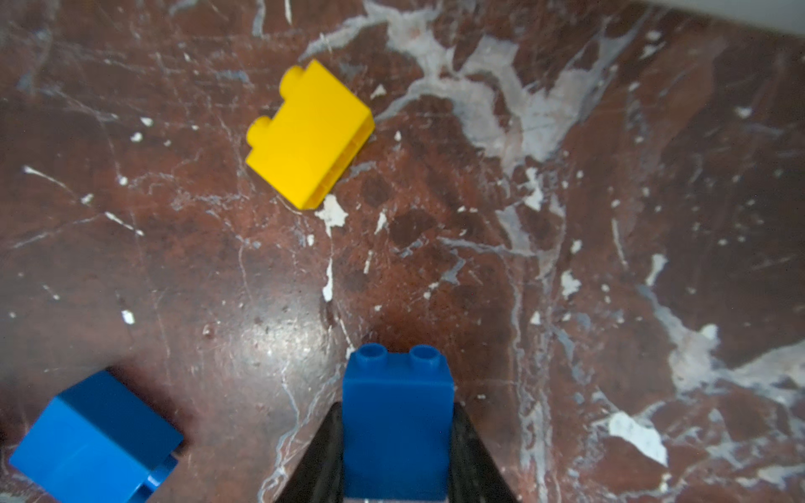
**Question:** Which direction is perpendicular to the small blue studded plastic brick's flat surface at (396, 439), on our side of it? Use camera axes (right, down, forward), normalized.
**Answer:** x=0.02, y=0.16, z=-0.99

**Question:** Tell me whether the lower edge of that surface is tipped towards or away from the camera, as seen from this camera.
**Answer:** away

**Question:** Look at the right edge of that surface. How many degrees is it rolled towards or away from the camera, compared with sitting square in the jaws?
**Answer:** towards by 2°

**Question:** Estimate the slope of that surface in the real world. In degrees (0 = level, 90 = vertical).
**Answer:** 1°

